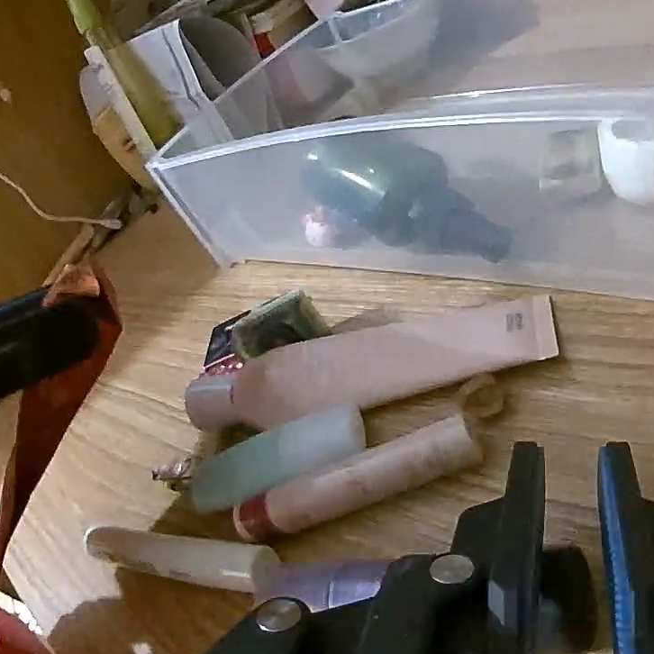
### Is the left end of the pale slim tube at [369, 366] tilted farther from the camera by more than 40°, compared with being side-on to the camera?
no

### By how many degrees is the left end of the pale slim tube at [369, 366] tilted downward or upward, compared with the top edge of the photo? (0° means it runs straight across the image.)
down by 13°

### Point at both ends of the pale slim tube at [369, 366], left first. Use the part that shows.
[186, 410] and [555, 322]

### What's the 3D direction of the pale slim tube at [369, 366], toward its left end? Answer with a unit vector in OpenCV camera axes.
x=-0.88, y=0.23, z=0.42

